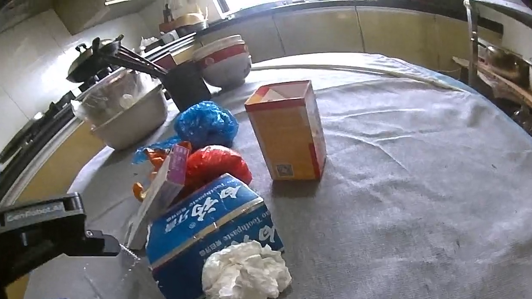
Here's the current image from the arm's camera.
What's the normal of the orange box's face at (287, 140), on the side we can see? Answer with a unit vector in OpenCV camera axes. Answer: [-0.22, 0.54, -0.81]
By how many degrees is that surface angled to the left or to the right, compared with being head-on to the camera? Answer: 11 deg to the left.
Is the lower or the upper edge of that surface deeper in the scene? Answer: The lower edge.
